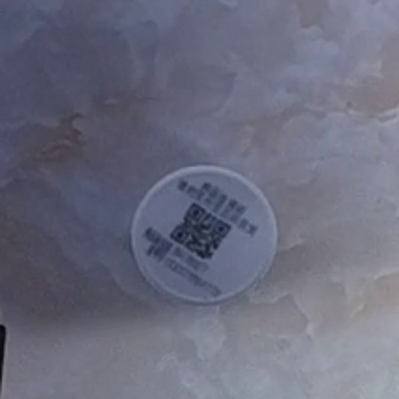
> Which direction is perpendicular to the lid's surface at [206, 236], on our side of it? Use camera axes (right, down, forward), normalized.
[0.05, 0.03, -1.00]
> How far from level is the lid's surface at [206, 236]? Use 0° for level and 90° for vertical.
2 degrees
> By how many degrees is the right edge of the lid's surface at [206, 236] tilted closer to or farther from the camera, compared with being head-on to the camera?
4 degrees farther
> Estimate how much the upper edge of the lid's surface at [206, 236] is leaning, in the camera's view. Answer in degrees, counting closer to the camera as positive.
5
